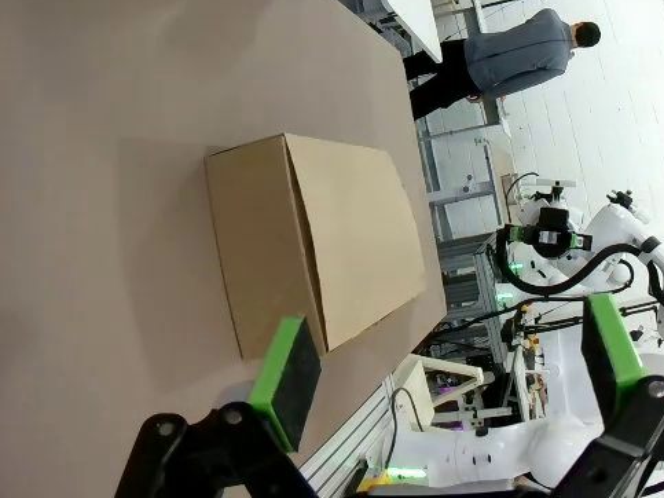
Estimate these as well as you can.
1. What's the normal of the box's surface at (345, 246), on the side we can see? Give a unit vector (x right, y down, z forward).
(0.88, -0.17, -0.44)
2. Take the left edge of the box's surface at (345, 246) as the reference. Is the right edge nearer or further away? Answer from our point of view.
further away
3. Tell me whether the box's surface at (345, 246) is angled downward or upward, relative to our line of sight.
up
